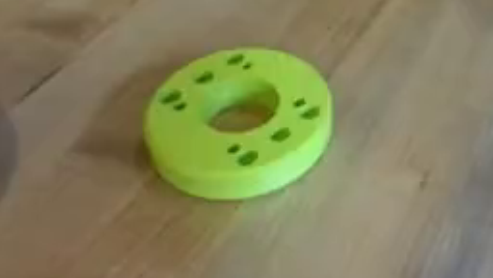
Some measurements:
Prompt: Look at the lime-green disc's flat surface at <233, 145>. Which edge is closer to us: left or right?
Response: Right.

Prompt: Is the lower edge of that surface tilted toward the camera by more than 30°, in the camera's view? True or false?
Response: True.

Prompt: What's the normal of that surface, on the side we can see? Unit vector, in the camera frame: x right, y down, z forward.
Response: (-0.13, -0.67, -0.73)

